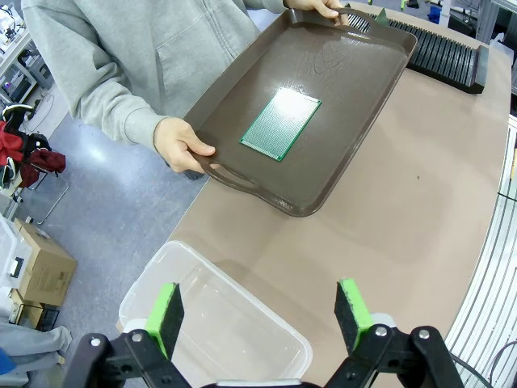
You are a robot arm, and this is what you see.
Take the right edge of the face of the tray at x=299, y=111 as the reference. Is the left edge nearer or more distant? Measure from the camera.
More distant
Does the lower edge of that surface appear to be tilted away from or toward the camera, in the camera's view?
Toward the camera
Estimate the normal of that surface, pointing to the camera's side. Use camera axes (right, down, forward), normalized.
x=-0.33, y=-0.36, z=-0.87
